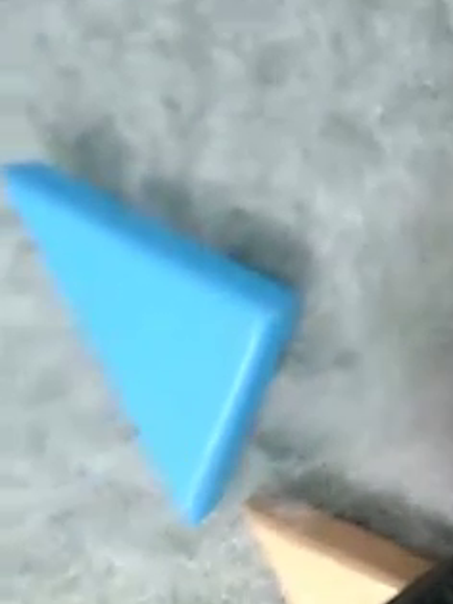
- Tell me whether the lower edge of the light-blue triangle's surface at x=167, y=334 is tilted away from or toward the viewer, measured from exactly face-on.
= Away from the viewer
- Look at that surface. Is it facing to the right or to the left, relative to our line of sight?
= To the left
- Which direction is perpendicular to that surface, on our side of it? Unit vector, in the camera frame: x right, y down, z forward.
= (-0.46, 0.28, -0.84)
